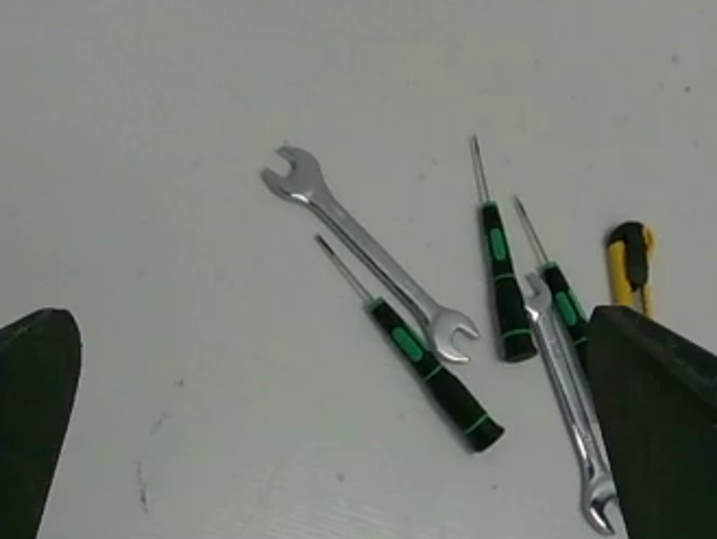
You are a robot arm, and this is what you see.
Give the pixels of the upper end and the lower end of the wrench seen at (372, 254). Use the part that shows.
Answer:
(273, 153) and (471, 356)
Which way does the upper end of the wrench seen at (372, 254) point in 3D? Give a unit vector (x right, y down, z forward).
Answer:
x=-0.70, y=-0.72, z=0.03
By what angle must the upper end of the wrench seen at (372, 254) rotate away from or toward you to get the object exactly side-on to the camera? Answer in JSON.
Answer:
{"turn": "toward", "degrees": 2}
